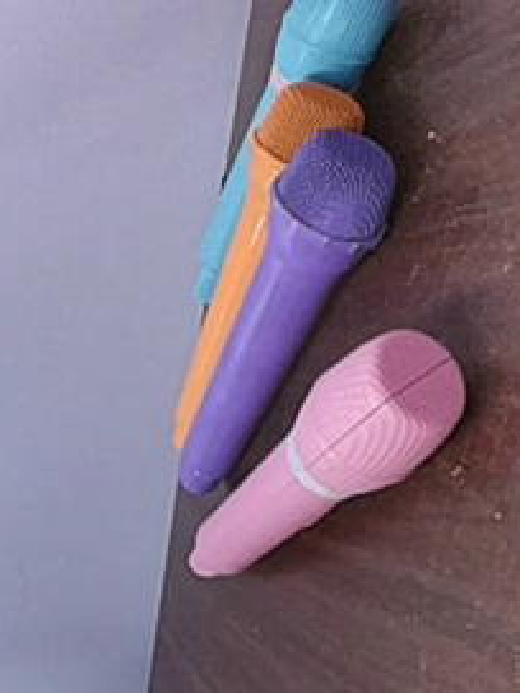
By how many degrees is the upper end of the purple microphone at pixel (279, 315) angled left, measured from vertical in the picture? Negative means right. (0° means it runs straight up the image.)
-26

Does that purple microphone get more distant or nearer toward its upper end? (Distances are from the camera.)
Nearer.

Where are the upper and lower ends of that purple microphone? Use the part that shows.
(366, 137) and (193, 493)

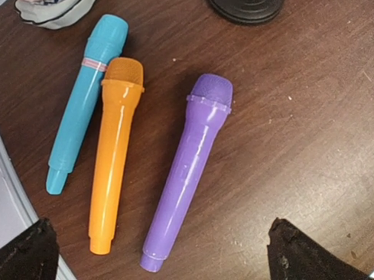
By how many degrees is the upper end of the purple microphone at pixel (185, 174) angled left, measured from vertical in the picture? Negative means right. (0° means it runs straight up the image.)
-20

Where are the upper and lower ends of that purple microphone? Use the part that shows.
(218, 76) and (147, 270)

